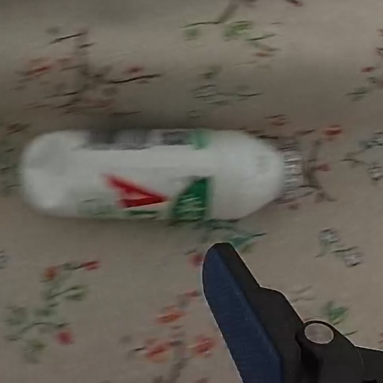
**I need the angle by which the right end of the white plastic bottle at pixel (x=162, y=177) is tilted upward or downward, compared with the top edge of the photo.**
down by 2 degrees

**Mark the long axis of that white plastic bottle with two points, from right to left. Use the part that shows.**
(x=303, y=179) and (x=20, y=171)

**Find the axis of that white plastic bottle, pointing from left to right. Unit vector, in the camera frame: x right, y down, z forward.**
(1.00, 0.03, 0.04)

